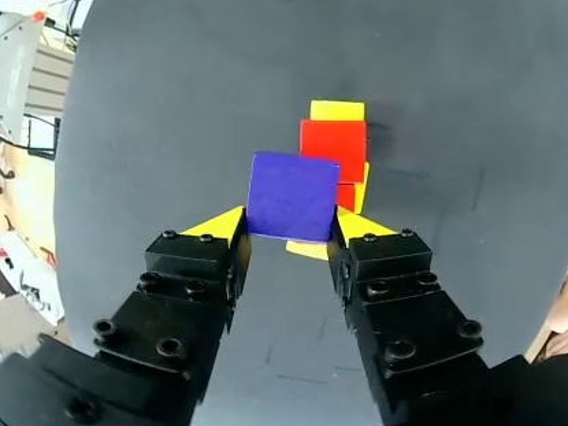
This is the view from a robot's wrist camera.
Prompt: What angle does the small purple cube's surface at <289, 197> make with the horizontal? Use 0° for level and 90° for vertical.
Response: 5°

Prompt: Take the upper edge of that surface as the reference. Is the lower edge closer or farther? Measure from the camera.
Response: farther

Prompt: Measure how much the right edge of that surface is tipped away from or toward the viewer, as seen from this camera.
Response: 4° toward the viewer

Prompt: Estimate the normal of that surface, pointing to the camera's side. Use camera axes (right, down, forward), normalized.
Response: (-0.09, 0.26, -0.96)

